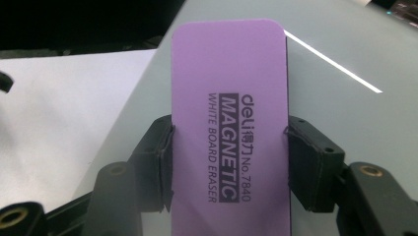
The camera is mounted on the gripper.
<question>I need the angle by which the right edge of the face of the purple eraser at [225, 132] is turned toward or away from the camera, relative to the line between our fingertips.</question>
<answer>6 degrees toward the camera</answer>
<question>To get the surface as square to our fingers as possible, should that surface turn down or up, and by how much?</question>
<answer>turn it 18 degrees down</answer>
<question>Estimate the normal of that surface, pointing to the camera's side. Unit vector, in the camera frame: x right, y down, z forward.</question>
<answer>(-0.10, -0.02, -1.00)</answer>
